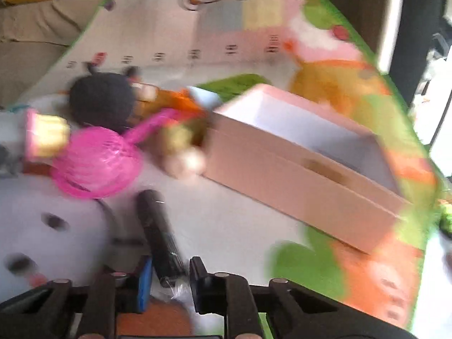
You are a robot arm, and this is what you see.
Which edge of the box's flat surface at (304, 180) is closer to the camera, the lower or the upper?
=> Upper
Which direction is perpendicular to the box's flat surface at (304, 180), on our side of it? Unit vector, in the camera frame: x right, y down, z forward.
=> [-0.32, 0.39, -0.86]
